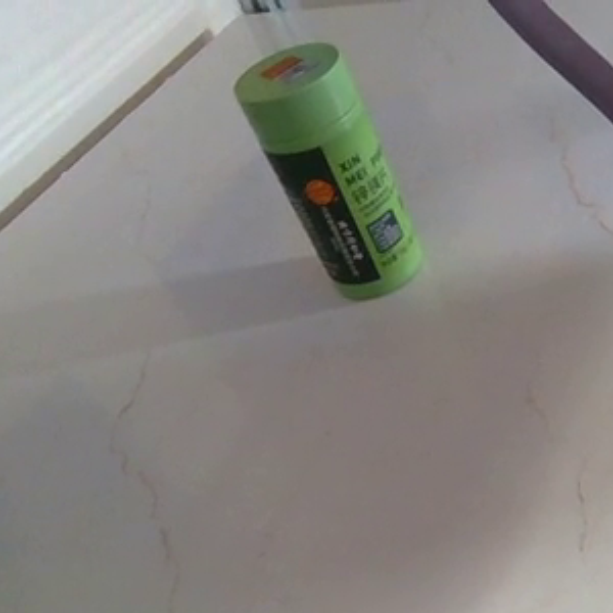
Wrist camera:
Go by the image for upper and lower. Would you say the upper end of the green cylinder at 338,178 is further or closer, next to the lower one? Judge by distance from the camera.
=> Closer
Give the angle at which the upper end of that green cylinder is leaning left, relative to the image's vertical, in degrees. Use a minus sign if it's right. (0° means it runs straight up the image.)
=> 26
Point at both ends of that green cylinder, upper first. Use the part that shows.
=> 278,52 and 392,290
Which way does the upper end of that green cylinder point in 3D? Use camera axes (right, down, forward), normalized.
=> [-0.42, -0.75, -0.51]
